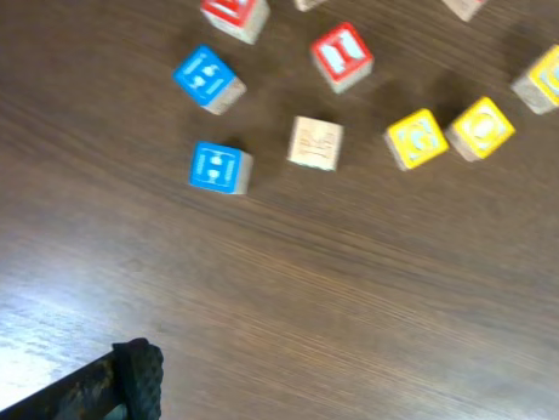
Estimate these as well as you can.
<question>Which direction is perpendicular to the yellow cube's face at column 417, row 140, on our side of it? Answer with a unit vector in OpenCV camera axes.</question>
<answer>[-0.18, 0.06, -0.98]</answer>
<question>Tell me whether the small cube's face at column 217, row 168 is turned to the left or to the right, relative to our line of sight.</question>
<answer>to the left</answer>
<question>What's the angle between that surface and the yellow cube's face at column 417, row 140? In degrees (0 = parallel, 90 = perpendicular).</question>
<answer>2 degrees</answer>
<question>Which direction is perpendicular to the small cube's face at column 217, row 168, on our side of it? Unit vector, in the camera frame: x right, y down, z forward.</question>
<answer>[-0.17, 0.03, -0.98]</answer>
